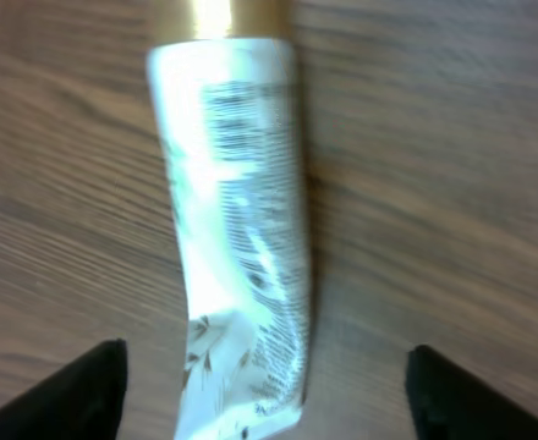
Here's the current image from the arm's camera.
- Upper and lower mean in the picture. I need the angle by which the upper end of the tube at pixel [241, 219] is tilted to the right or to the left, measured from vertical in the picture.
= 3 degrees to the left
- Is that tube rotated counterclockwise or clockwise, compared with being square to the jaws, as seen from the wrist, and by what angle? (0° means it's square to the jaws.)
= 1 degree counterclockwise
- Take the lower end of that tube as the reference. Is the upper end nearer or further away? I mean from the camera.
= nearer
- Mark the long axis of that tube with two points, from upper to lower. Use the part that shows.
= [230, 0] and [252, 438]
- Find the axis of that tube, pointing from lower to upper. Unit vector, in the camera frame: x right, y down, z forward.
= (-0.02, -0.93, -0.37)
